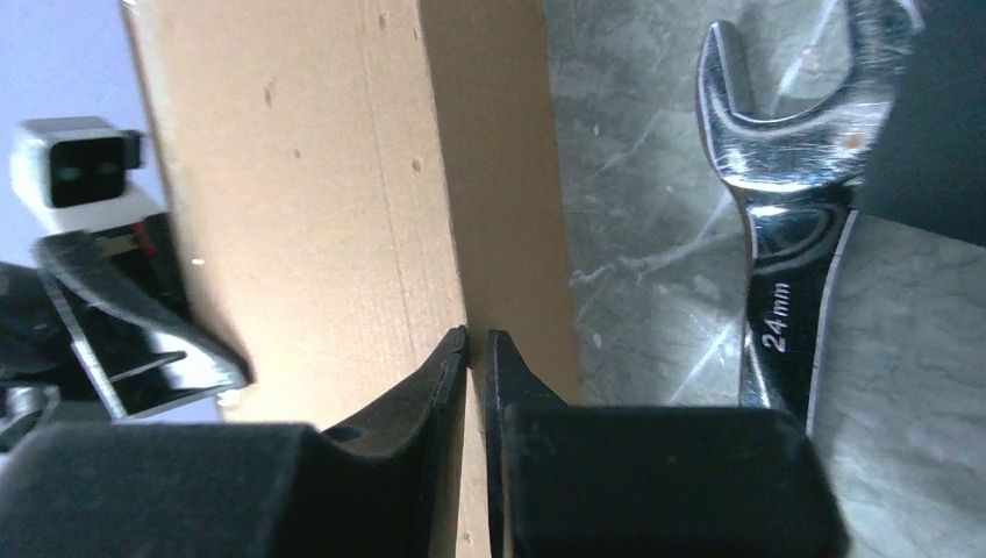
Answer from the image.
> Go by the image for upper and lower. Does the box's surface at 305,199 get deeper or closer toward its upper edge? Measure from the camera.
Closer
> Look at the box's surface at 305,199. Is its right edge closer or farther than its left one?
Closer
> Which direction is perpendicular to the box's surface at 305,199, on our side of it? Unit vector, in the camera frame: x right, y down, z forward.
(-0.58, 0.24, -0.78)
